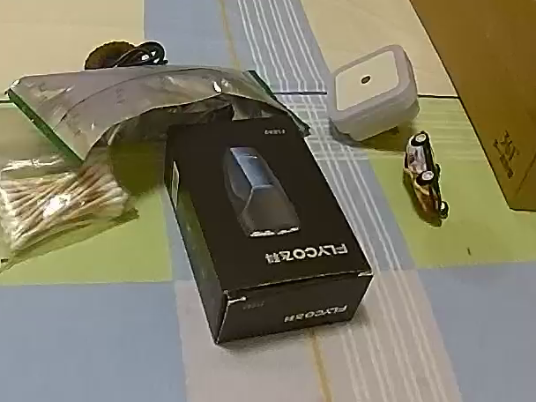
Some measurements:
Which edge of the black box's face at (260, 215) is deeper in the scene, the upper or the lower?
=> the upper edge
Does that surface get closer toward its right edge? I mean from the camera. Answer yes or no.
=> no
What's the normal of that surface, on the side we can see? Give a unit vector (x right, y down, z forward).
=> [0.14, -0.71, -0.69]
